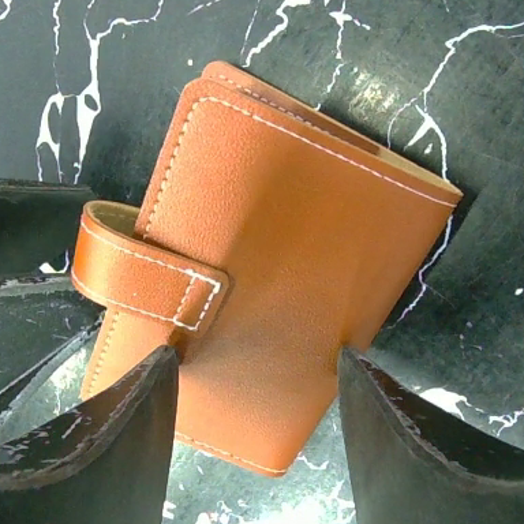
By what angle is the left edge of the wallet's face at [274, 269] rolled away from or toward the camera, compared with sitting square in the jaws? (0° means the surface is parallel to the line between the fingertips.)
0 degrees
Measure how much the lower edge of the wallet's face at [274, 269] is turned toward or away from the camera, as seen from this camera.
Away from the camera by 27 degrees
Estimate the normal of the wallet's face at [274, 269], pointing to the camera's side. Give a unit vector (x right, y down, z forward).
(-0.01, 0.44, -0.90)
